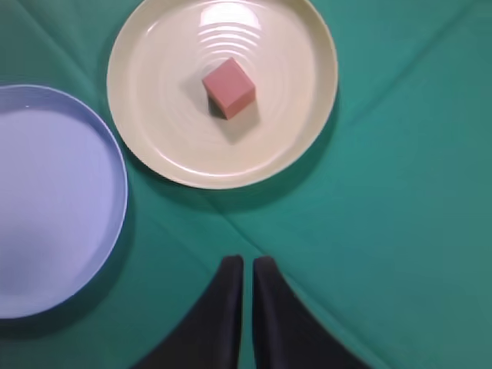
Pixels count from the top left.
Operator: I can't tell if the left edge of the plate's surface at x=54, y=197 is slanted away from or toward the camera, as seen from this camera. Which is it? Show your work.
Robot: Normal (right, down, forward): [-0.08, -0.11, -0.99]
Result: Away.
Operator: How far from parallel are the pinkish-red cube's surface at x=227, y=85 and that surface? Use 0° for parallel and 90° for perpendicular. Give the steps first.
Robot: Normal (right, down, forward): [-0.02, -0.05, -1.00]
Other normal: [-0.08, -0.11, -0.99]
Result: 5°.
